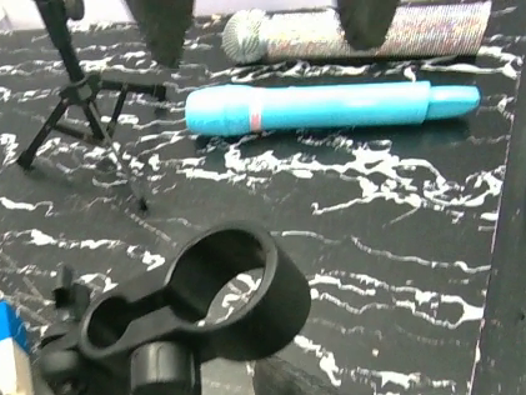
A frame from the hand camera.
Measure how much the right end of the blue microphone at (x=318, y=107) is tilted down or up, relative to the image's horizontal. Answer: Up by 2 deg
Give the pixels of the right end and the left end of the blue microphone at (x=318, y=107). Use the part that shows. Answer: (x=479, y=102) and (x=185, y=112)
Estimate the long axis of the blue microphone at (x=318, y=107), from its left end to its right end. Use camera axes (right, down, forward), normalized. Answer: (1.00, 0.05, -0.08)
